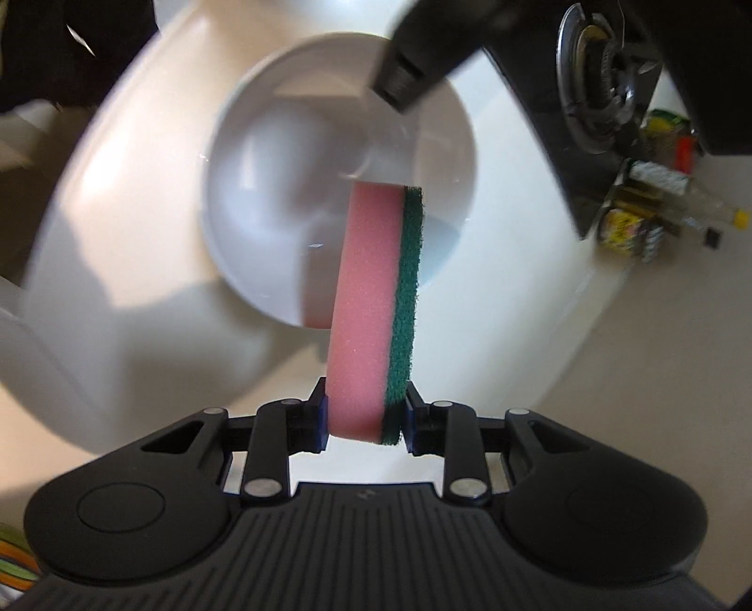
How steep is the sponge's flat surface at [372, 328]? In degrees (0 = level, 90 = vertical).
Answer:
48 deg
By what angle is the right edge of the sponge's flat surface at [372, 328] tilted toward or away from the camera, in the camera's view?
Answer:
toward by 4 deg
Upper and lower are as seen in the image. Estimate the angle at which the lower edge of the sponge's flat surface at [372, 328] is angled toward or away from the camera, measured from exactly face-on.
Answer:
toward by 2 deg
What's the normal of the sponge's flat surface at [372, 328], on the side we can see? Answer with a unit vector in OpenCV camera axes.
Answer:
[-0.05, -0.10, -0.99]
